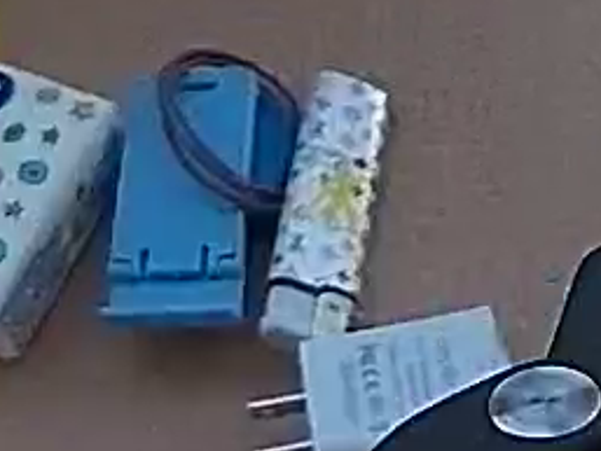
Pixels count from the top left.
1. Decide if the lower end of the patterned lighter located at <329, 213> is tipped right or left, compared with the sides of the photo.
Left.
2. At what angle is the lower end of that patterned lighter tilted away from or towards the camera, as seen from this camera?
32° towards.
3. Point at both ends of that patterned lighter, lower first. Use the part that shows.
<307, 350> and <355, 76>
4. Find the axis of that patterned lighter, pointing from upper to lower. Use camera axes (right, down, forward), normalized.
[-0.18, 0.84, -0.52]
